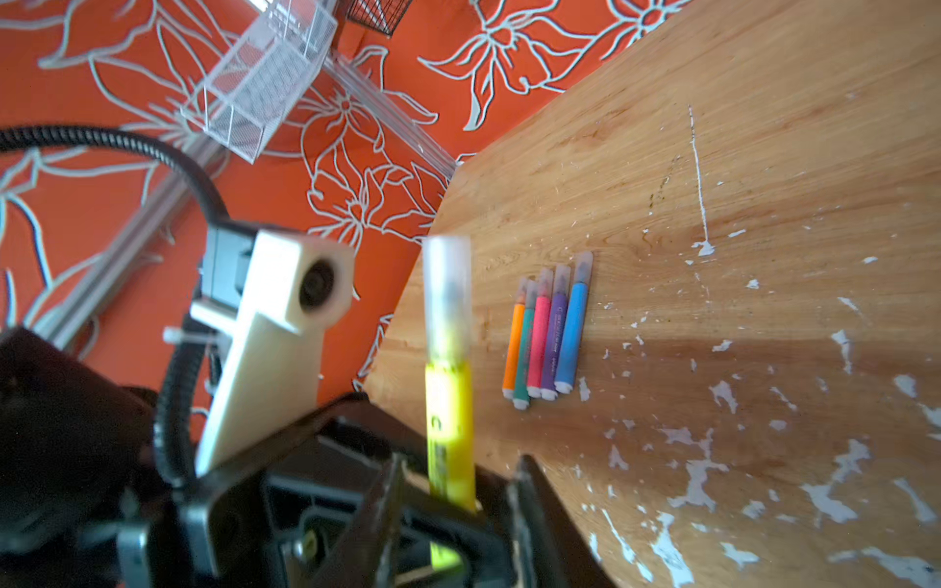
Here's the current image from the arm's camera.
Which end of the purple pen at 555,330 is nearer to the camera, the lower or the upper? the lower end
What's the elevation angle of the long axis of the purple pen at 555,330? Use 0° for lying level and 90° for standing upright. 1 degree
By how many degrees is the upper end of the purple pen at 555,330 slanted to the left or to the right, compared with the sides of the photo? 8 degrees to the right
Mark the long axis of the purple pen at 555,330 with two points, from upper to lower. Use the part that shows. 564,264 and 545,399
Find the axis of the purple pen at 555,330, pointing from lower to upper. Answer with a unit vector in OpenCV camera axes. (0.26, -0.85, 0.46)
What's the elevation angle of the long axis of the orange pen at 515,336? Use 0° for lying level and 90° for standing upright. 1 degree
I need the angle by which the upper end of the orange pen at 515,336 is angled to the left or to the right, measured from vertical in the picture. 8 degrees to the right
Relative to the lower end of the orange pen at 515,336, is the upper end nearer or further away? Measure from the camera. further away
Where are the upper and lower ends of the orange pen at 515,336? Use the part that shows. 523,276 and 506,398
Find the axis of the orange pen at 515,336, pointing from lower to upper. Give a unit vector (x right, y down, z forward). (0.21, -0.82, 0.53)
